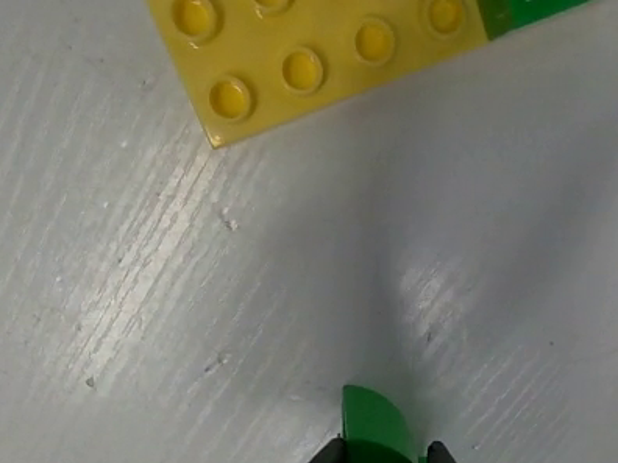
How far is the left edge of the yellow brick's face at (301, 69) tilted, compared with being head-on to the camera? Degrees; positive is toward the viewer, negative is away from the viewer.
-3
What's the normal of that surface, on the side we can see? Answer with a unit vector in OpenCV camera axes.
[-0.05, 0.20, -0.98]
